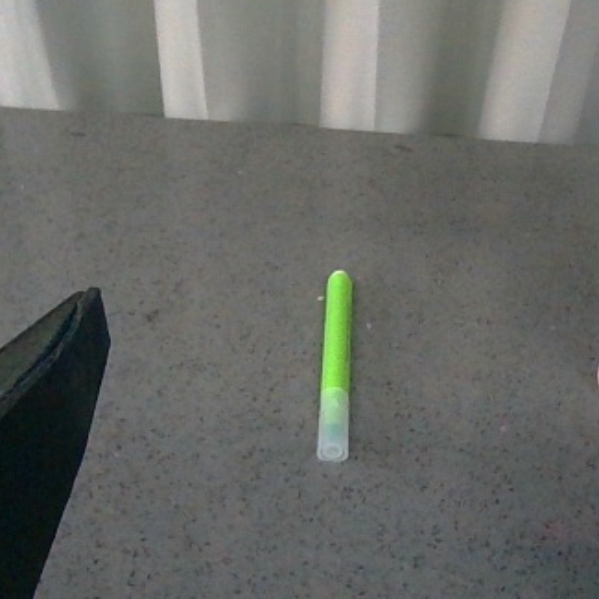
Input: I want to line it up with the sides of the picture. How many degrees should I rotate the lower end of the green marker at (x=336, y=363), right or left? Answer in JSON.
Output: {"turn": "right", "degrees": 3}
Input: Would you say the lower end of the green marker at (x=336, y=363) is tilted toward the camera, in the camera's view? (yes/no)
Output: yes
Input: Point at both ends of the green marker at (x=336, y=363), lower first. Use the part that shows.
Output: (x=331, y=461) and (x=340, y=271)
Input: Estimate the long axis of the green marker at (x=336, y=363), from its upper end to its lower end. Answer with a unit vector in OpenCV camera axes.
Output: [-0.07, 0.69, -0.72]
